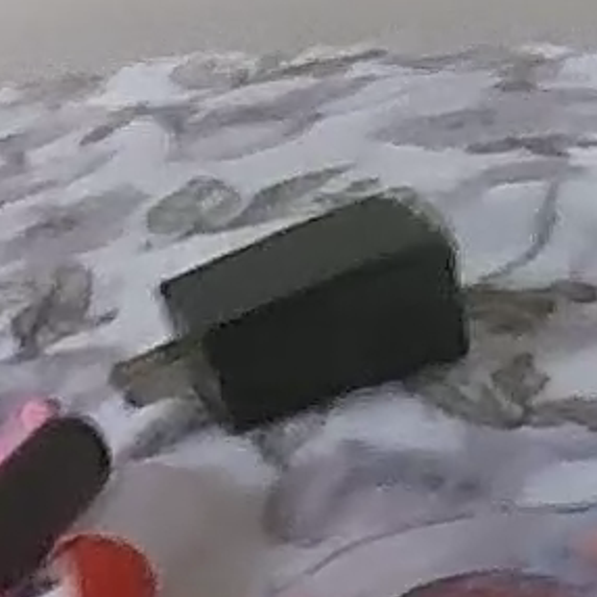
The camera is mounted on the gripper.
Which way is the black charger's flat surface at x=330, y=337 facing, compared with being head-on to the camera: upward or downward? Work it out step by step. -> Normal (right, down, forward): [0.26, 0.25, -0.93]
Result: Downward.
